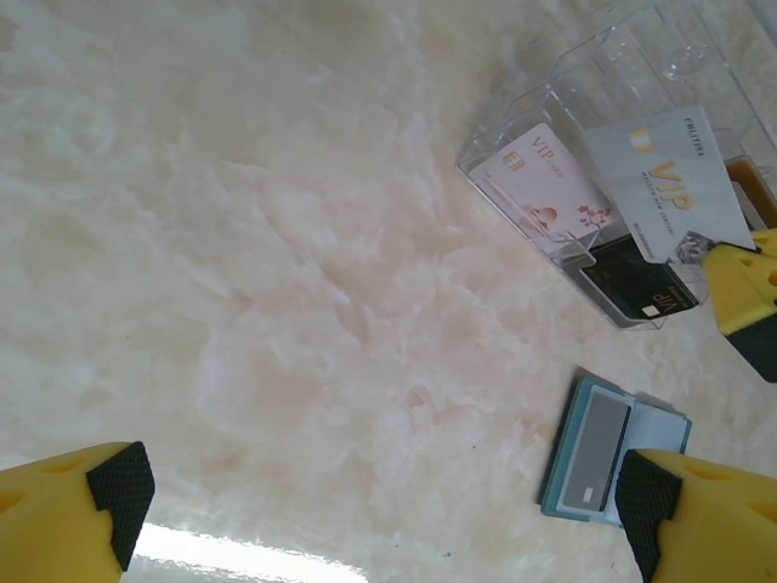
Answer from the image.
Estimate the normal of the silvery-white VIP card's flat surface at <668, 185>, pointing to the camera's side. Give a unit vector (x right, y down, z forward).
x=-0.78, y=0.49, z=-0.40

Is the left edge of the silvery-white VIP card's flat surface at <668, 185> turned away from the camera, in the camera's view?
Yes.

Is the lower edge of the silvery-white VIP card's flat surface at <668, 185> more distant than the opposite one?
Yes.

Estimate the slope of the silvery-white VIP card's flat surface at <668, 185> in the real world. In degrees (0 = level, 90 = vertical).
90 degrees.

